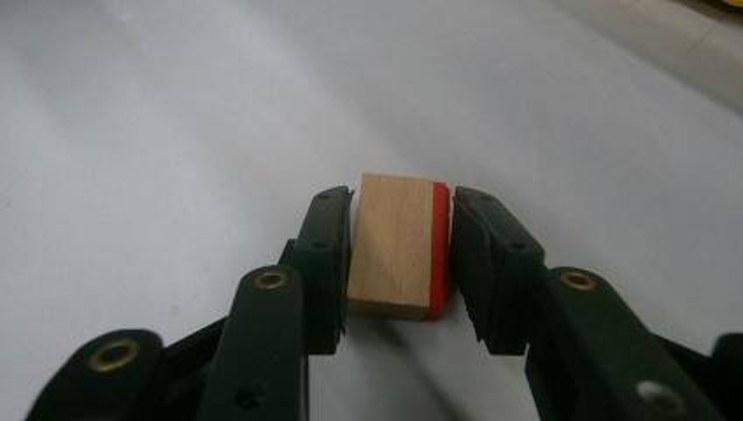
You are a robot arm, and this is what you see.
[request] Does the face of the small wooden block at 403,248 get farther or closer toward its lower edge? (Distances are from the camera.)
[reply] Closer.
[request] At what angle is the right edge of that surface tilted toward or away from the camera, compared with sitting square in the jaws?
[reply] 0°.
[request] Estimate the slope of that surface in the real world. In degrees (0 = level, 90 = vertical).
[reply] 1°.
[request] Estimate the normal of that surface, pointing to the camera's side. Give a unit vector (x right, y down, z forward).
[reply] (0.00, -0.48, -0.88)
